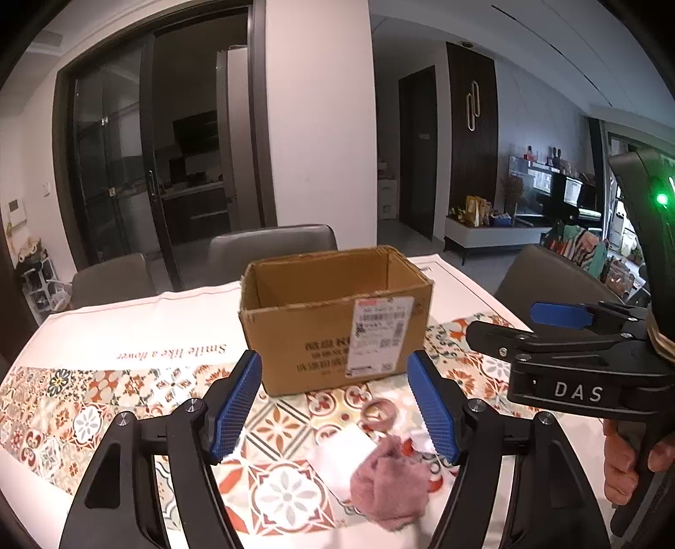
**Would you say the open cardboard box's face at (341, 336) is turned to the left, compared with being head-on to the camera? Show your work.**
Normal (right, down, forward): (0.21, 0.43, -0.88)
Result: no

